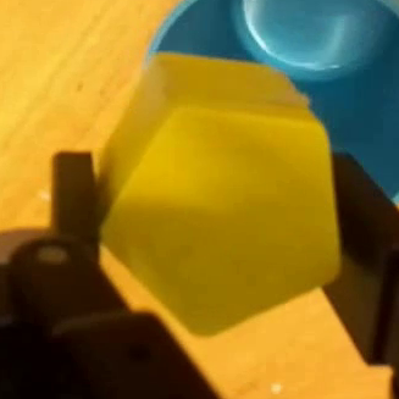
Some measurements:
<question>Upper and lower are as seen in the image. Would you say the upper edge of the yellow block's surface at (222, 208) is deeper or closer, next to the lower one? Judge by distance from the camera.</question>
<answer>closer</answer>
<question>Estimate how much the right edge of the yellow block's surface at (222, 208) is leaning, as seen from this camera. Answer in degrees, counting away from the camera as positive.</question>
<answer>5</answer>
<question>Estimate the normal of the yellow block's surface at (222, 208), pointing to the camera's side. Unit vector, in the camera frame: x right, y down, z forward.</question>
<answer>x=0.06, y=0.35, z=-0.93</answer>
